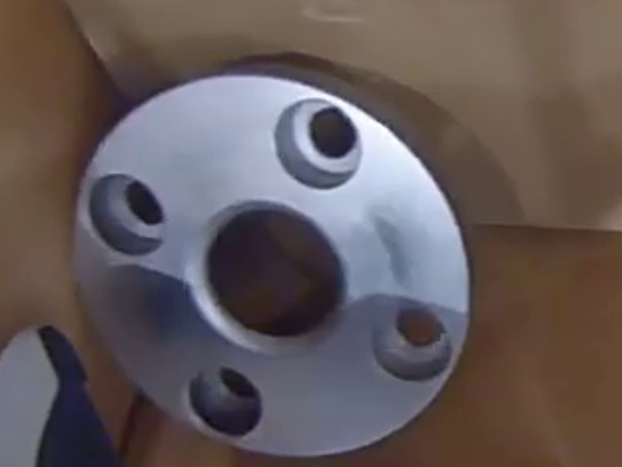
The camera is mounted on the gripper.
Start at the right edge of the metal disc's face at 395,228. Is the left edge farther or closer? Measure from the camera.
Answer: farther
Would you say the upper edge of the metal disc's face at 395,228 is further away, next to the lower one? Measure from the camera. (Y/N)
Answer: N
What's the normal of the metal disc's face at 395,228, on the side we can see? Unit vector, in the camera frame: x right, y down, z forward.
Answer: x=-0.28, y=0.34, z=-0.90
